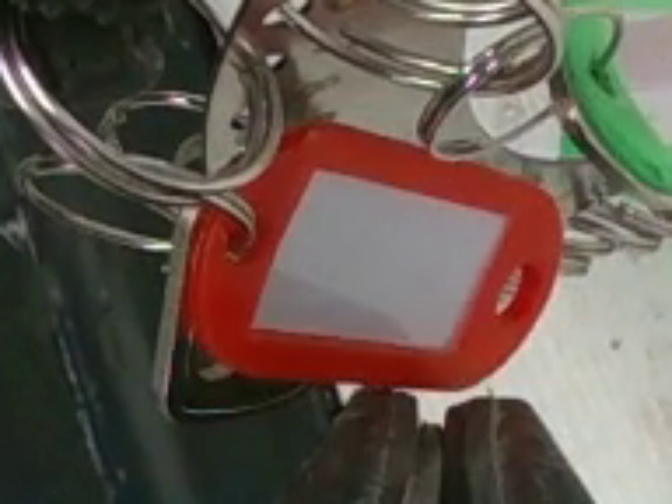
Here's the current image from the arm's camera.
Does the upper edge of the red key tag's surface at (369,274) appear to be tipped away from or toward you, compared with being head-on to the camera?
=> Toward me.
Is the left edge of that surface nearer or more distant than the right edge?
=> Nearer.
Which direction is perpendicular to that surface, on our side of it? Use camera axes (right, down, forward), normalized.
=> x=0.46, y=0.54, z=-0.70
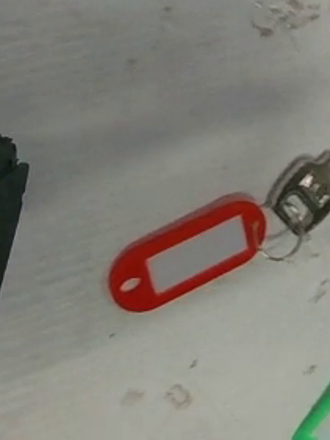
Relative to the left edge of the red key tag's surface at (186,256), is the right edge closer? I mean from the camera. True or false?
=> False.
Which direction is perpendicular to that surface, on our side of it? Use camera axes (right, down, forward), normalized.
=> x=0.37, y=0.47, z=-0.80
